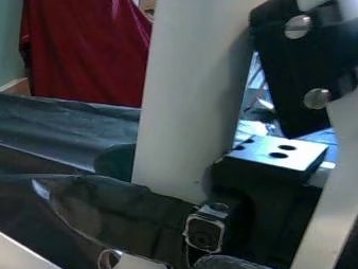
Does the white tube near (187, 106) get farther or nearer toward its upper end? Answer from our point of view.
Nearer

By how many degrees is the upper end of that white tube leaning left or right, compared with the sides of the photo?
Right by 13°

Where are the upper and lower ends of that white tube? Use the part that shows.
(211, 0) and (167, 198)

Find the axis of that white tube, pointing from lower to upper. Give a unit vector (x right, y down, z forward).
[0.17, -0.95, -0.26]

